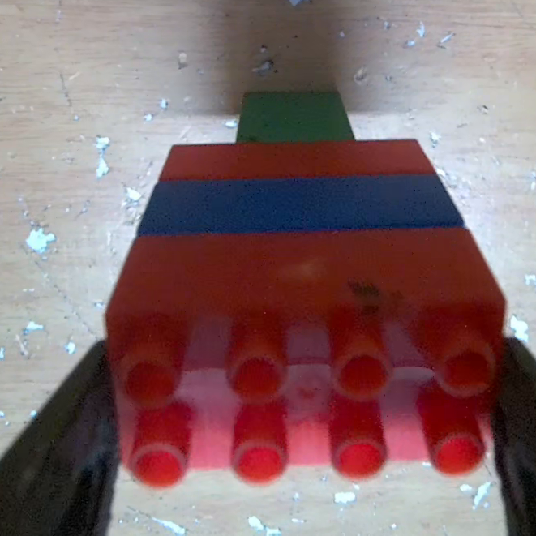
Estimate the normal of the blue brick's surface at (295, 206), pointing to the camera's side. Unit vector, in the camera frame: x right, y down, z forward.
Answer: (-0.04, -0.76, -0.65)
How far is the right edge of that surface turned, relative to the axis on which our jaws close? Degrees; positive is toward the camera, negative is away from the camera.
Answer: 1
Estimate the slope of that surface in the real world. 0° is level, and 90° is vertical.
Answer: 85°
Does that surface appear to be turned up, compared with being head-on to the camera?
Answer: yes
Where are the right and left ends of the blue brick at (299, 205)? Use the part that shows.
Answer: (460, 197) and (138, 213)
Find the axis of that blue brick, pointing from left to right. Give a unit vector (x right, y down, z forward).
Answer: (1.00, -0.04, -0.01)
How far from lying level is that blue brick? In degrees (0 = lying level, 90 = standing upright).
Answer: 0°
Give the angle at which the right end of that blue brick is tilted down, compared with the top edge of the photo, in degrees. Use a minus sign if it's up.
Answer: -3
